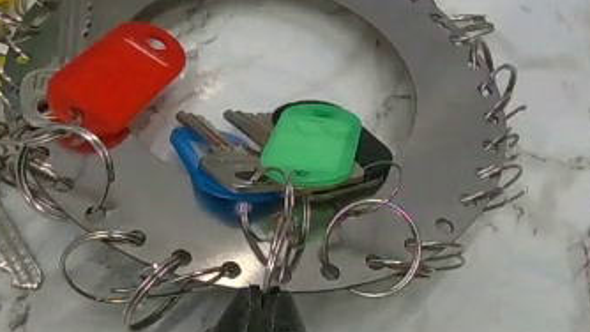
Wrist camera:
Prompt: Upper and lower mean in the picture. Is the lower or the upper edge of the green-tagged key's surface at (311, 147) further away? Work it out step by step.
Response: Normal (right, down, forward): x=0.07, y=-0.72, z=-0.69
Result: The upper edge

